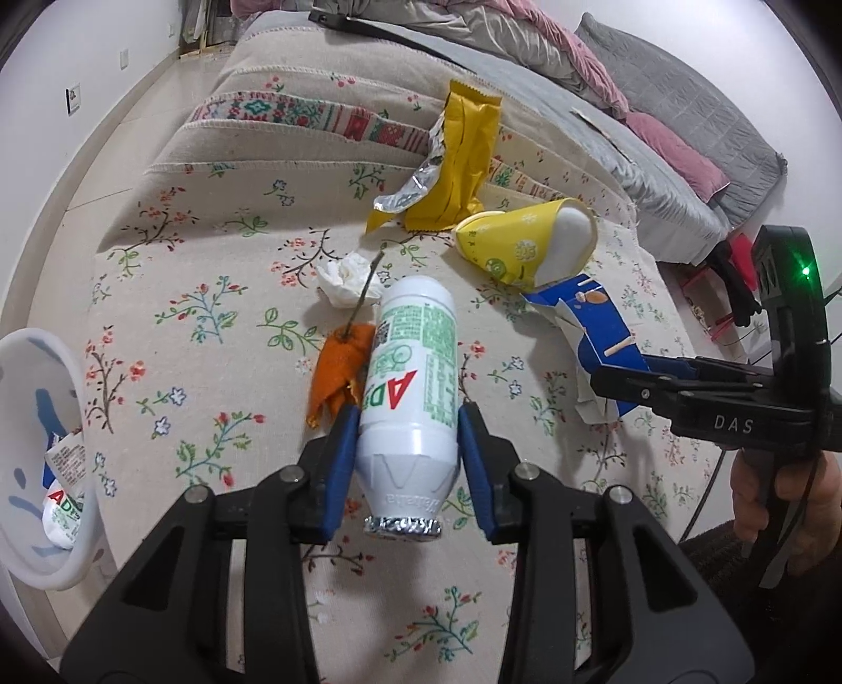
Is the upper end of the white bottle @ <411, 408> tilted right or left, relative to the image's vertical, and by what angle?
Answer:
4 degrees right.
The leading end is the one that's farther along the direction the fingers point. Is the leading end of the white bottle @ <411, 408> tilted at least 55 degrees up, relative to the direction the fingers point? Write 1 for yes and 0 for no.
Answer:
0
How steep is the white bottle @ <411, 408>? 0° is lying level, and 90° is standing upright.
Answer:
6 degrees.
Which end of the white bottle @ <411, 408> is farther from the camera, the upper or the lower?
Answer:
Upper.
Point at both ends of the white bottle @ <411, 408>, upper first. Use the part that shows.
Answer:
<418, 276> and <402, 539>
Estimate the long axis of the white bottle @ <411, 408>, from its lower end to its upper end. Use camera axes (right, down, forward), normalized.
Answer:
(0.04, -0.81, 0.59)
